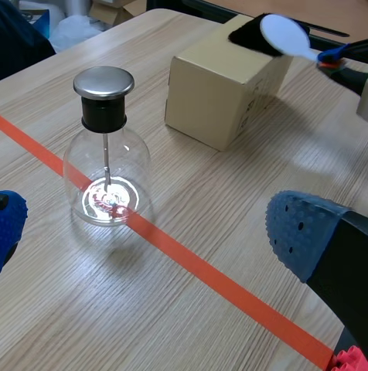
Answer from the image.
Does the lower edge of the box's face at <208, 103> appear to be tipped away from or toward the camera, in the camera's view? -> away
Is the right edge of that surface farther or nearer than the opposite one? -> nearer
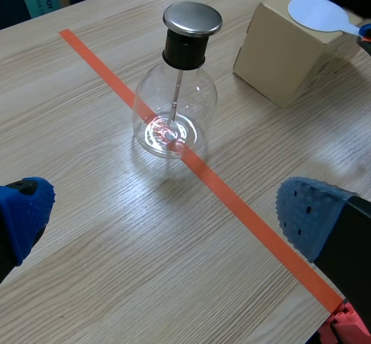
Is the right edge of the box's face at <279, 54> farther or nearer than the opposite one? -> nearer
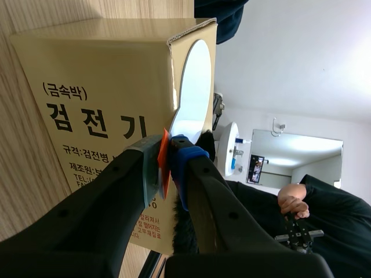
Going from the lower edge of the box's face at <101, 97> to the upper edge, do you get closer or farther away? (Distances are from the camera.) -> closer
